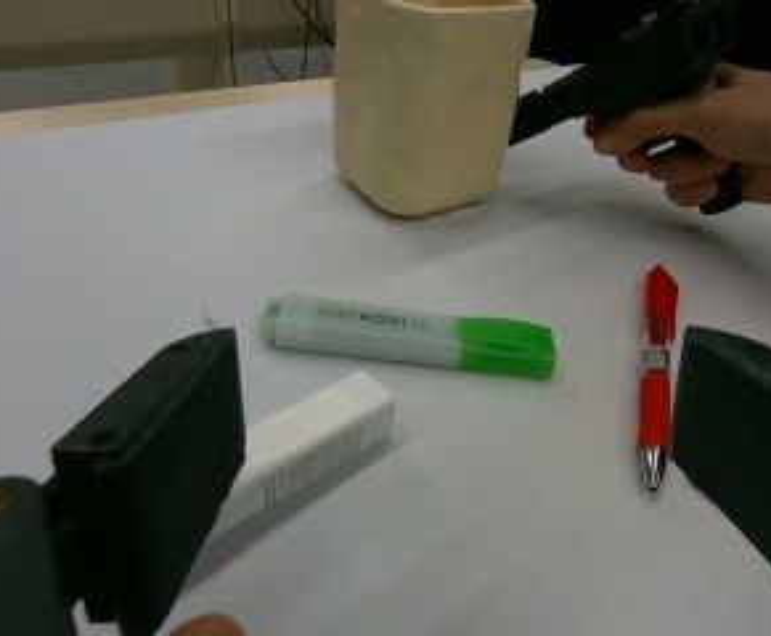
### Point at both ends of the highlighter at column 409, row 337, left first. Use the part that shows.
column 261, row 318 and column 556, row 355

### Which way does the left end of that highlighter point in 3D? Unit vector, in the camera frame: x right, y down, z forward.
[-0.99, -0.12, 0.01]

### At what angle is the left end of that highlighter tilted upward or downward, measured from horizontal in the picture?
7 deg upward

